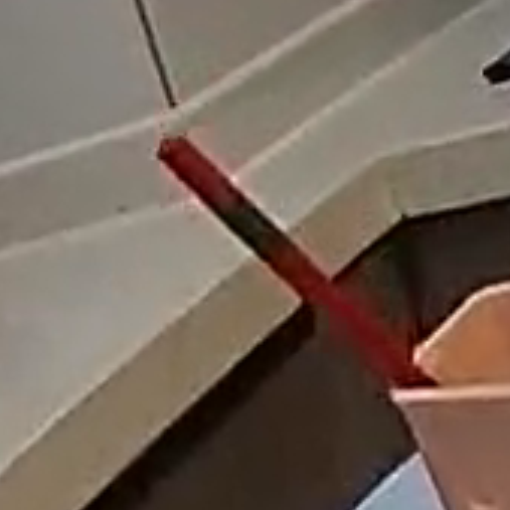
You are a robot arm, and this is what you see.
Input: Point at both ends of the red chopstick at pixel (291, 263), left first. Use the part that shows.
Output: (162, 135) and (422, 389)
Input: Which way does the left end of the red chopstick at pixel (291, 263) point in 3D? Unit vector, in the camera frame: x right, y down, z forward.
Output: x=-0.71, y=-0.66, z=-0.23
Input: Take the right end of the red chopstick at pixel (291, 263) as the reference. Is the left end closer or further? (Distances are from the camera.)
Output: closer
